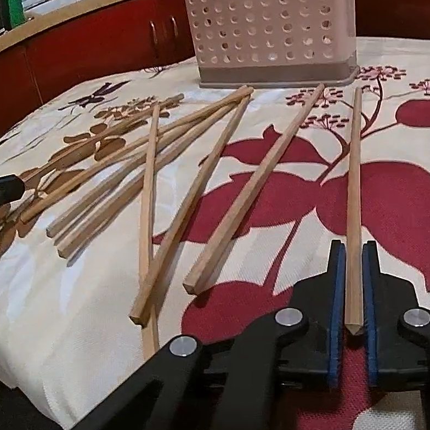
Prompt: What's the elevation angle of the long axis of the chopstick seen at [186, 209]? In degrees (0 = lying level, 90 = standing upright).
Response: 1°

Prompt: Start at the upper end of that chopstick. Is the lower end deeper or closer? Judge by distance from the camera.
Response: closer

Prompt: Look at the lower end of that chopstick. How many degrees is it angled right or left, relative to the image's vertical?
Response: 27° left

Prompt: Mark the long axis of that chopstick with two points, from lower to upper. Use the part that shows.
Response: [135, 323] and [248, 98]

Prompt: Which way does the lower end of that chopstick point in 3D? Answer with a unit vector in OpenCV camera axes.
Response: (-0.27, 0.65, -0.71)

